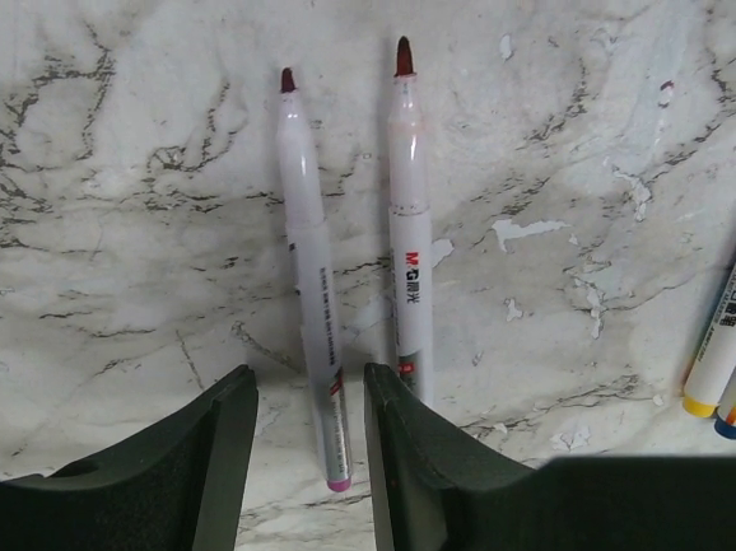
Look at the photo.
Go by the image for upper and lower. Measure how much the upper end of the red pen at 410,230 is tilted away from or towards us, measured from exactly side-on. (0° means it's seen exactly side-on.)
32 deg towards.
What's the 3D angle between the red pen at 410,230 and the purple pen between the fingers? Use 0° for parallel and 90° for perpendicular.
5 deg.
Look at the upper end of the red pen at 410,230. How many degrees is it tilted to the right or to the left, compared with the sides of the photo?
3 deg left.
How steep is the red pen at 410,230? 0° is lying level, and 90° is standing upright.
1 deg.
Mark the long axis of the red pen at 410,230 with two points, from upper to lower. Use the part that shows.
400,37 and 418,405
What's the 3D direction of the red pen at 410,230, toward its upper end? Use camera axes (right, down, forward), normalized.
x=-0.09, y=-0.84, z=-0.54
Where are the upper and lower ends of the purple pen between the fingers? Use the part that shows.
286,67 and 341,491
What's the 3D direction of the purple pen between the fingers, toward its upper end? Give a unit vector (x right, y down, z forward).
x=-0.06, y=-0.88, z=-0.48
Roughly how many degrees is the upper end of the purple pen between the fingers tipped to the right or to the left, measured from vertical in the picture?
7 deg left.
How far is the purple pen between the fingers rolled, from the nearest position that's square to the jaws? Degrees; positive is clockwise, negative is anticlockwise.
-6
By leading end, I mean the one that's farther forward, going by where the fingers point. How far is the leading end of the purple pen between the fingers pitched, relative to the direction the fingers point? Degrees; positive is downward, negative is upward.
-72
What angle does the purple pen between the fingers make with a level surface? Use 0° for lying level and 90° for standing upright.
3 deg.
